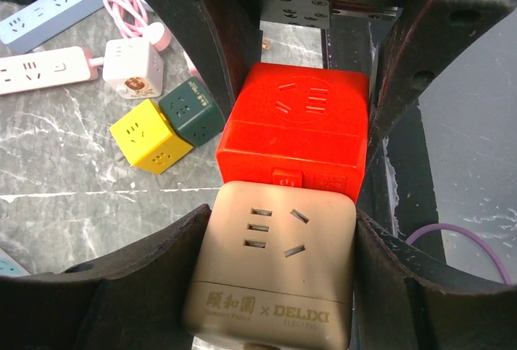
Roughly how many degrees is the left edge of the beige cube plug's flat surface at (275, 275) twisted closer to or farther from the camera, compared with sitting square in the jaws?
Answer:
0°
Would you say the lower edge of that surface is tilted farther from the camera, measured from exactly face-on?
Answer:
no
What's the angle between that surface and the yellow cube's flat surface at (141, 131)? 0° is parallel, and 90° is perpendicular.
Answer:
20°
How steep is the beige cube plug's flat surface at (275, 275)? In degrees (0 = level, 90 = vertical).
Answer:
14°
